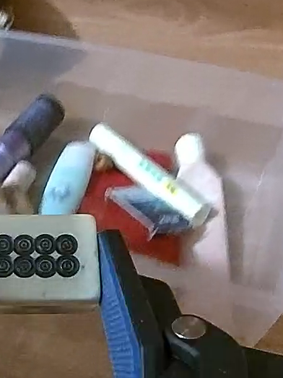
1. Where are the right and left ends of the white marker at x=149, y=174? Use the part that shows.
x=205, y=219 and x=92, y=129
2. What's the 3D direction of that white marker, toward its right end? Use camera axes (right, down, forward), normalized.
x=0.62, y=0.52, z=-0.59
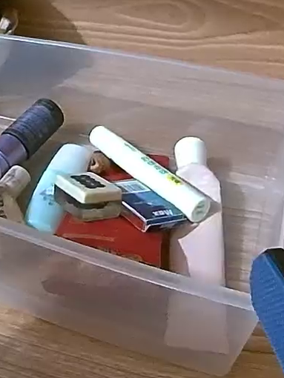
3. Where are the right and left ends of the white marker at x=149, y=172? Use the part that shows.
x=207, y=214 and x=91, y=130
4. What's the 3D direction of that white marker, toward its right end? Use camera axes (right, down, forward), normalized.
x=0.62, y=0.48, z=-0.62
